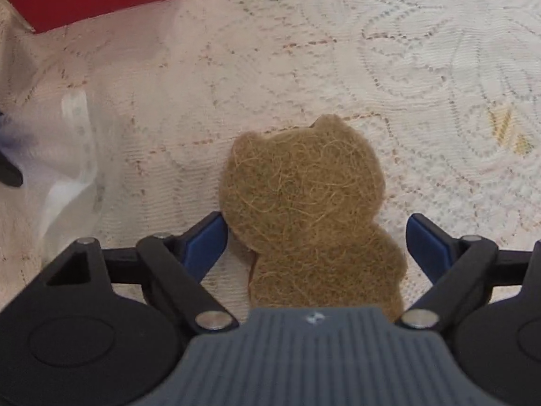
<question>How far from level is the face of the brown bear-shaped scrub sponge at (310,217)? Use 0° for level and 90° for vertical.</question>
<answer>2°</answer>
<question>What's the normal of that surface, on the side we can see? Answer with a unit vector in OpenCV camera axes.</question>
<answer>x=0.07, y=-0.02, z=-1.00</answer>
